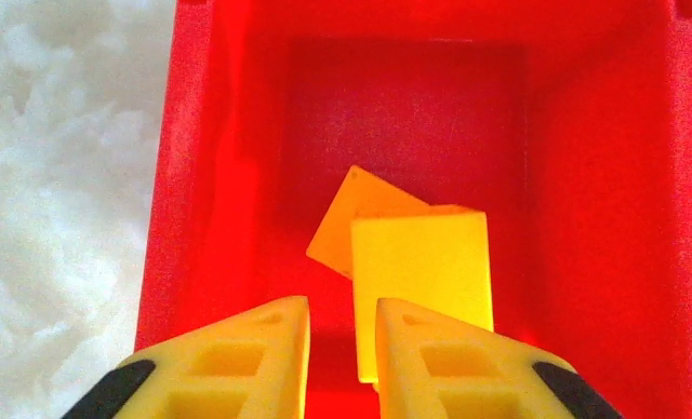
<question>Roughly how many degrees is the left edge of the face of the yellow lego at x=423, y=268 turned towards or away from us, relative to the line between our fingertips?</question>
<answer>3° away</answer>
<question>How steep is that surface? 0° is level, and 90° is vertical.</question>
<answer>1°</answer>
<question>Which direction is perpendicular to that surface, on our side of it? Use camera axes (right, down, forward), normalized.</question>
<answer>(-0.05, -0.01, -1.00)</answer>
